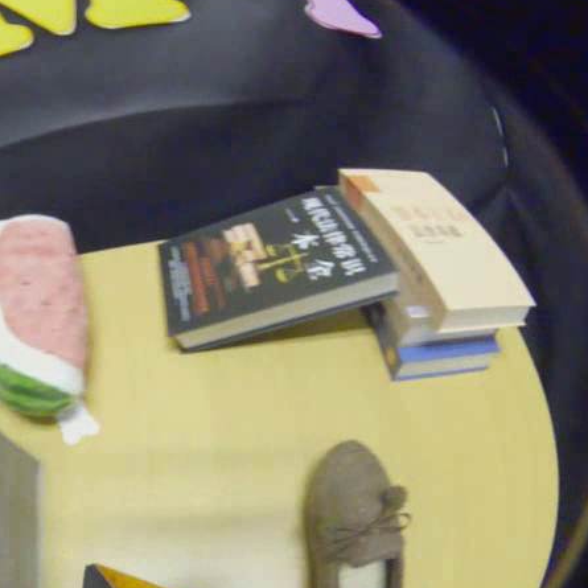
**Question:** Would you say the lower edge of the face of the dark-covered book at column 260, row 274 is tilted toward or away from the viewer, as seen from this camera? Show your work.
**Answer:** Normal (right, down, forward): x=-0.19, y=-0.61, z=-0.77
Result: toward the viewer

